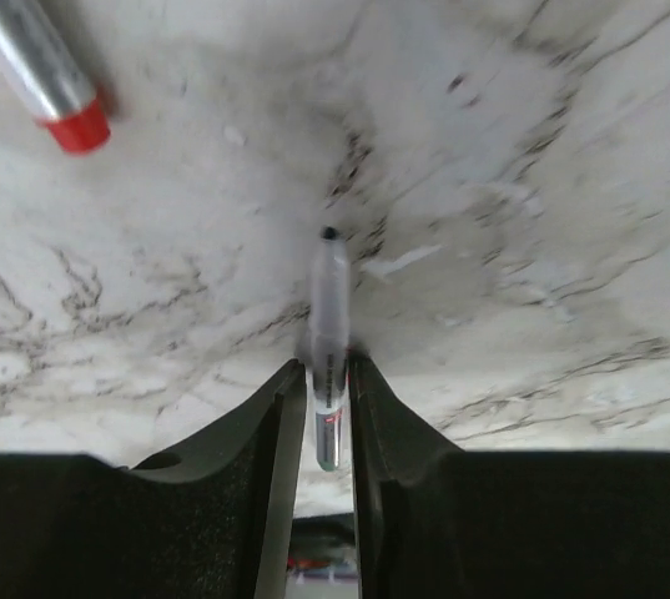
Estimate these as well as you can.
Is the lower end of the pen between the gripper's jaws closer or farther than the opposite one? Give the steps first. Ends: lower (327, 469); upper (330, 227)
Axis, upper to lower (right, down, forward): x=-0.02, y=0.72, z=0.69
Result: Farther
